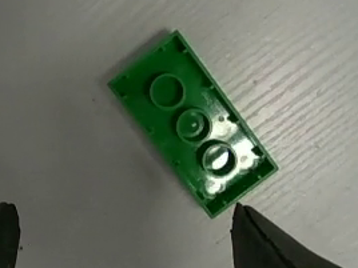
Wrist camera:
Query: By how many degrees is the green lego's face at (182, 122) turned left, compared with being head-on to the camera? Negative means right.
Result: -3
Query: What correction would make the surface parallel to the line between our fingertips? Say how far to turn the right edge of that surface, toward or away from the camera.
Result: 0°
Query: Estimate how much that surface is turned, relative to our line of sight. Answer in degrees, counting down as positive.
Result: 8
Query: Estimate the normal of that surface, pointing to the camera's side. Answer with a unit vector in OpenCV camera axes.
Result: [0.05, 0.15, -0.99]
